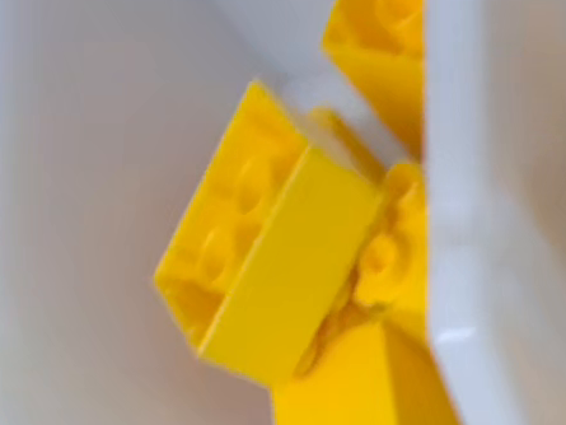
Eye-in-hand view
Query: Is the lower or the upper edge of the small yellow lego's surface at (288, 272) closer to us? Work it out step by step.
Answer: Normal (right, down, forward): [0.32, 0.33, -0.89]
Result: The upper edge.
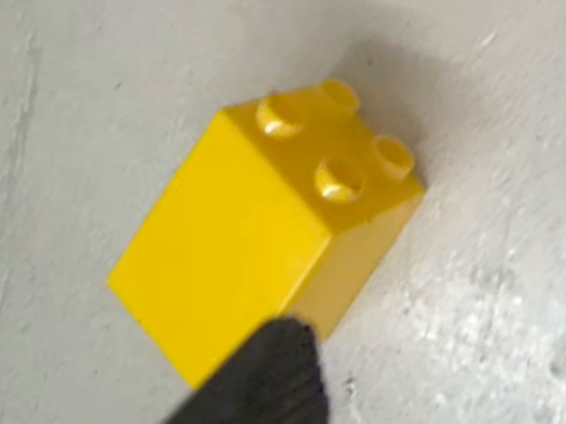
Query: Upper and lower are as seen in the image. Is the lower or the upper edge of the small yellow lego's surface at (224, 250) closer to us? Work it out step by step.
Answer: Normal (right, down, forward): [-0.59, 0.23, -0.77]
Result: The upper edge.
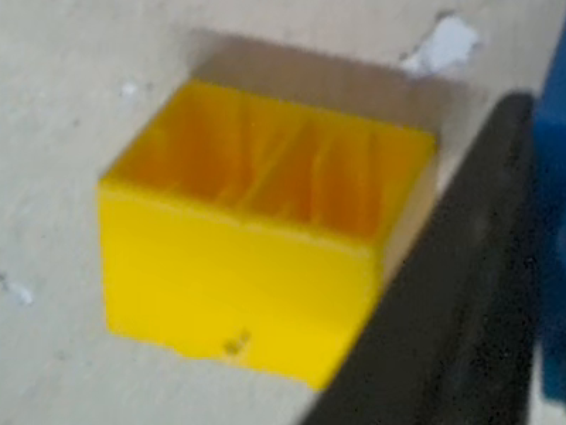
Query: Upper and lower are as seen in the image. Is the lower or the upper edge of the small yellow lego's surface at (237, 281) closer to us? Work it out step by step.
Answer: Normal (right, down, forward): [-0.44, 0.67, -0.60]
Result: The upper edge.
